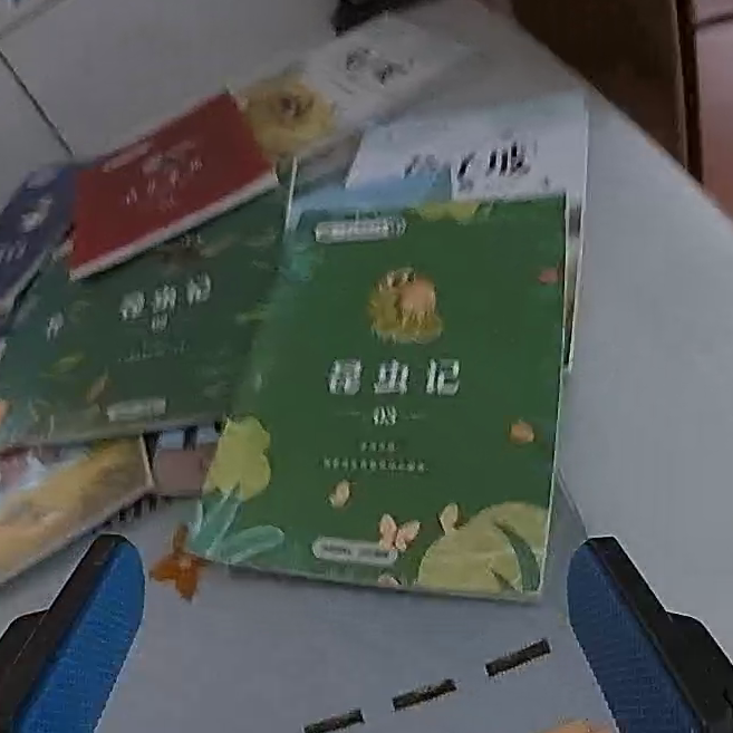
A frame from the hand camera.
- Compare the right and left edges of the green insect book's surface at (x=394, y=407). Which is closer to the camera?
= right
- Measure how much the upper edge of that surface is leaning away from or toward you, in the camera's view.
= away by 32°
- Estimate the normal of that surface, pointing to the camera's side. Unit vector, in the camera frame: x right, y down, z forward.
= x=-0.30, y=-0.55, z=-0.78
